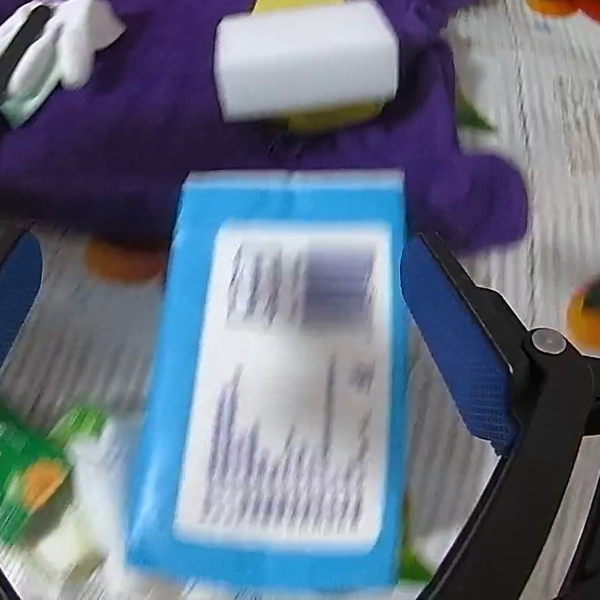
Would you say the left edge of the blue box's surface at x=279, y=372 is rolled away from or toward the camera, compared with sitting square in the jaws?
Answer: away
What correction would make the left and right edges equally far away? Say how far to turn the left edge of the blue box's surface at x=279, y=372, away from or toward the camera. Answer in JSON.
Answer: {"turn": "toward", "degrees": 4}
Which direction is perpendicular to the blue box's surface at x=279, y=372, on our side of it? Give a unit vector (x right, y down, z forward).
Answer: [-0.04, -0.27, -0.96]
